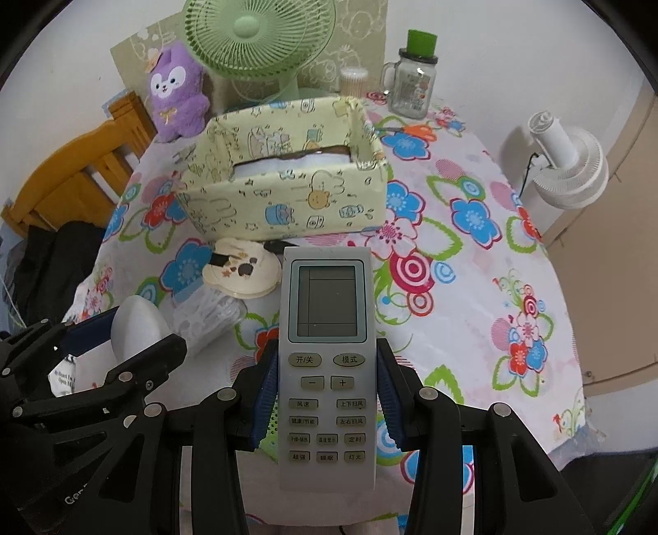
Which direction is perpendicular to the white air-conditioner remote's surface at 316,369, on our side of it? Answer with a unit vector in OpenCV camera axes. x=-0.01, y=-0.40, z=-0.92
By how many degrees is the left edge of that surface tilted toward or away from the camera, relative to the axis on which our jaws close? away from the camera by 1 deg
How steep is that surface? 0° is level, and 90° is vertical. 4 deg
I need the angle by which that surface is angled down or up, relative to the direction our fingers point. up by 35 deg
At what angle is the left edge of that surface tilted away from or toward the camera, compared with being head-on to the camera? away from the camera by 3 deg
